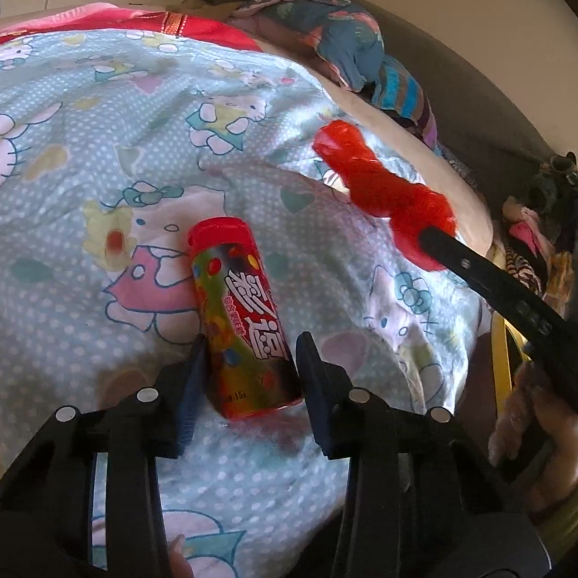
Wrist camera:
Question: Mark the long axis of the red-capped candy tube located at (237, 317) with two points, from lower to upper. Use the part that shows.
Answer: (260, 415) and (215, 217)

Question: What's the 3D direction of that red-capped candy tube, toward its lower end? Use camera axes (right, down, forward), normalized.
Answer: x=0.29, y=0.87, z=-0.41

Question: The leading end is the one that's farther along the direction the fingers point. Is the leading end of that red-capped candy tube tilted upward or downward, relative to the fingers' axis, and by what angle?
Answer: 45° up

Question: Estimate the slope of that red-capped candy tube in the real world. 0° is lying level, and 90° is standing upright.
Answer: 2°

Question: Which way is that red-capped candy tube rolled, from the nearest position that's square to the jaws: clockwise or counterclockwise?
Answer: CCW

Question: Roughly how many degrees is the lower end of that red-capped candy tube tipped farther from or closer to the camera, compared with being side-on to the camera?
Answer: 24° closer

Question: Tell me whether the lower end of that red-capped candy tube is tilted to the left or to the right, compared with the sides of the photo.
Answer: right

